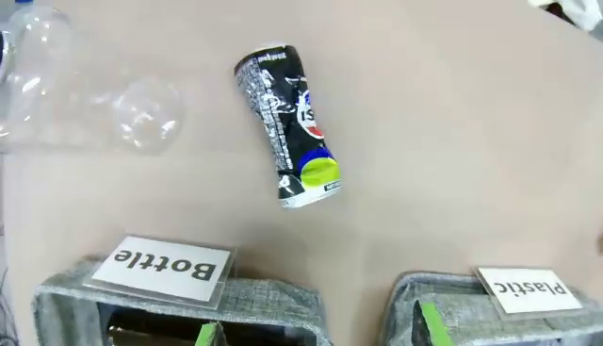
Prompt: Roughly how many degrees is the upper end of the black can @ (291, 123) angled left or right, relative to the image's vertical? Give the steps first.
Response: Ends: upper (264, 47); lower (316, 200)
Result: 19° left.

